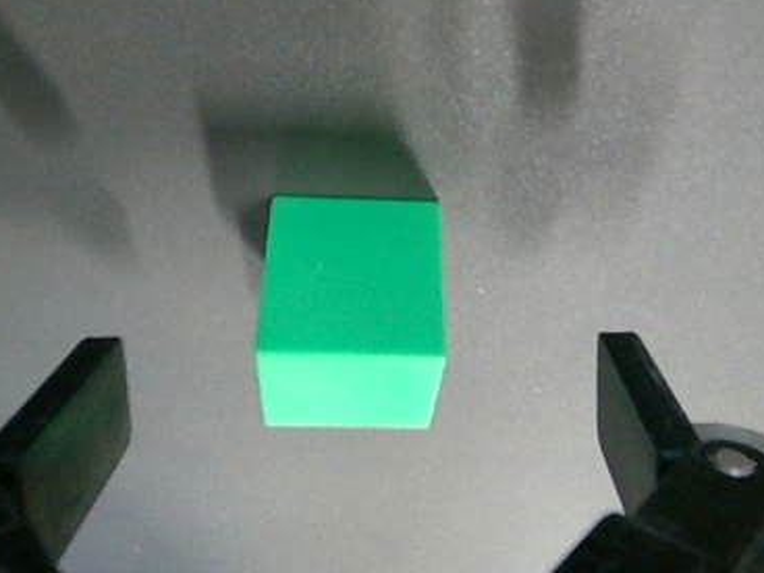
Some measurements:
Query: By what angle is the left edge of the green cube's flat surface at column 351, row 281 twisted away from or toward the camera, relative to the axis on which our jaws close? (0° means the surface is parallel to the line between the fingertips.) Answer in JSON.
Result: {"direction": "toward", "degrees": 5}
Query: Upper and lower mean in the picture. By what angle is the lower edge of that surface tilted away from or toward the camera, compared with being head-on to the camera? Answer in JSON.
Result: {"direction": "toward", "degrees": 28}
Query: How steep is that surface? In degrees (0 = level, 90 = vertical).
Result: 88 degrees
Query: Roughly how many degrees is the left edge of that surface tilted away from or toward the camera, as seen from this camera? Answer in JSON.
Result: {"direction": "none", "degrees": 0}
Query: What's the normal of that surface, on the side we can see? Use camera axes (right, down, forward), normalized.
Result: [0.03, -0.47, -0.88]
